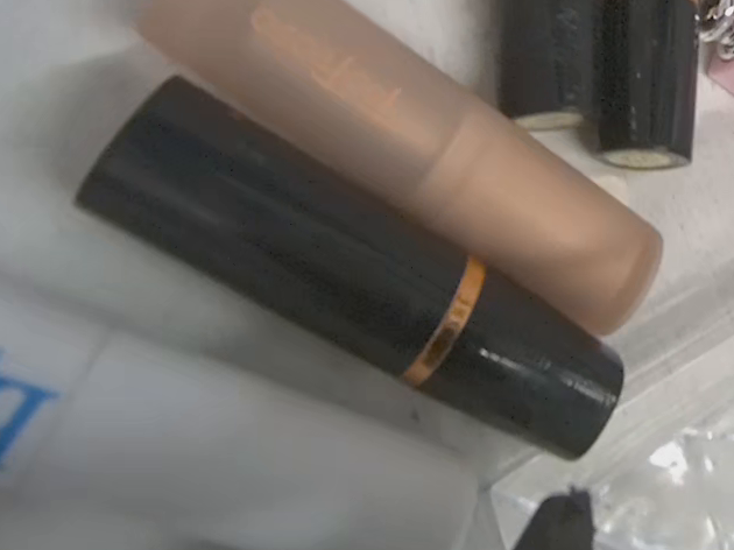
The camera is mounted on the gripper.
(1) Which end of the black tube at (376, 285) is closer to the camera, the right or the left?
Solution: the left end
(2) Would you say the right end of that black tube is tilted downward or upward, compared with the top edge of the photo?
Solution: downward
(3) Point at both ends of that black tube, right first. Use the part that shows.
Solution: (606, 423) and (119, 132)
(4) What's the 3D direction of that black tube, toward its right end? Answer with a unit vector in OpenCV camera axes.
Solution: (0.84, 0.51, 0.19)
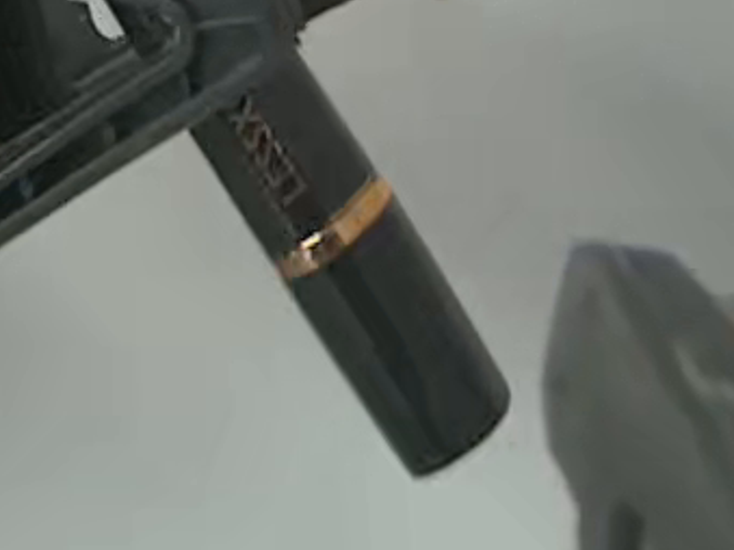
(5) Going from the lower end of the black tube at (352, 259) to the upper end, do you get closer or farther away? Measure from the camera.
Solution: closer
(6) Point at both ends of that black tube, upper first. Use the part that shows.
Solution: (248, 88) and (469, 450)
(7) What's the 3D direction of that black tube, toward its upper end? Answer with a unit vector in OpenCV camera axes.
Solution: (-0.52, -0.78, -0.34)
